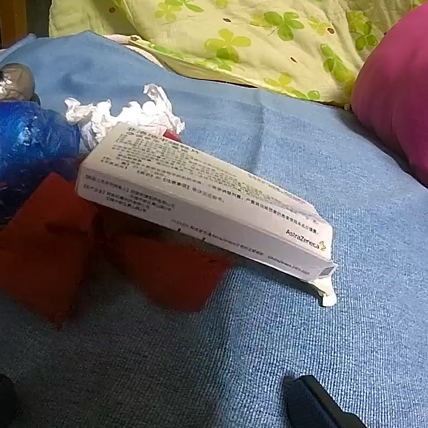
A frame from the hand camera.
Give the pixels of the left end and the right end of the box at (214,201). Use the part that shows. (84,156) and (340,258)
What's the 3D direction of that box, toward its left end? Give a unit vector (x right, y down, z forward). x=-0.92, y=-0.36, z=-0.13
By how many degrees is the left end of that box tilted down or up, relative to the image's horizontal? up by 22°
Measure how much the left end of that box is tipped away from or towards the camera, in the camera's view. towards the camera by 8°
